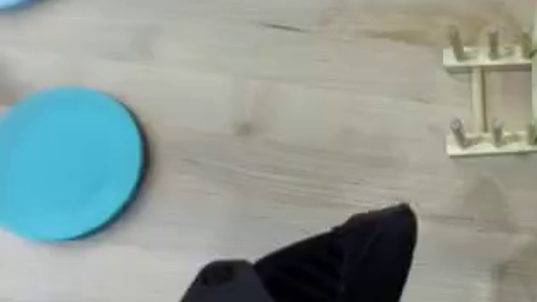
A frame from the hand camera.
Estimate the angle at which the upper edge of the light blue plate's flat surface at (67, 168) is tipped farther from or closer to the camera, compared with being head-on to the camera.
farther from the camera by 12°
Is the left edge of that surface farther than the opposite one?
yes
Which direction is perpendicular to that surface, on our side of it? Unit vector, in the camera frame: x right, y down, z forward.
x=-0.39, y=-0.19, z=-0.90
